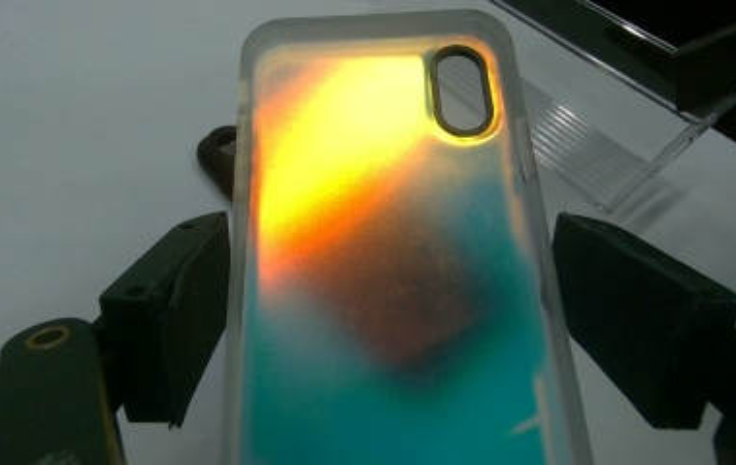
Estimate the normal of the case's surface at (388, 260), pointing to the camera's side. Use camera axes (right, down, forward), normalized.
x=0.02, y=-0.30, z=-0.95

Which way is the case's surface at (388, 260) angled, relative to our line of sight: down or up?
Up.

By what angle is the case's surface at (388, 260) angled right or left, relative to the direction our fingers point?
Left by 2°.

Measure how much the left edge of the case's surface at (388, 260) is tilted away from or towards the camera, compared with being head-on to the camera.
Towards the camera by 4°.

